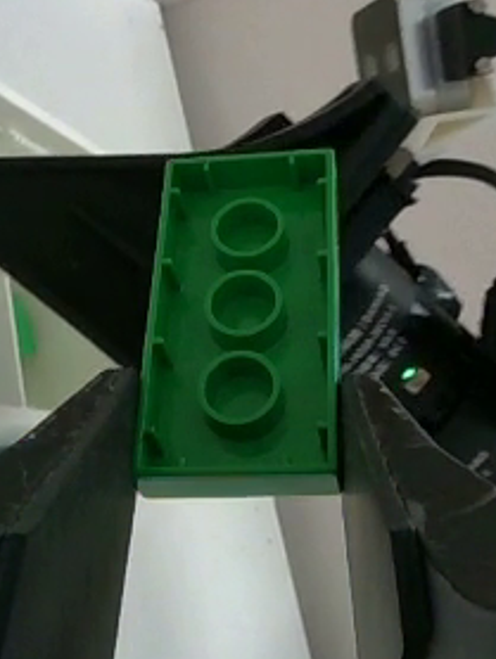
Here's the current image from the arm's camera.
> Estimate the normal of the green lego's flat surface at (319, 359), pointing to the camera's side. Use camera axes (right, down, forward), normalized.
x=-0.10, y=-0.55, z=-0.83
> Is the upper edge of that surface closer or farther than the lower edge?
Farther.
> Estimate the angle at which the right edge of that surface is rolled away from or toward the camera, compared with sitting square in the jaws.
Toward by 3°.
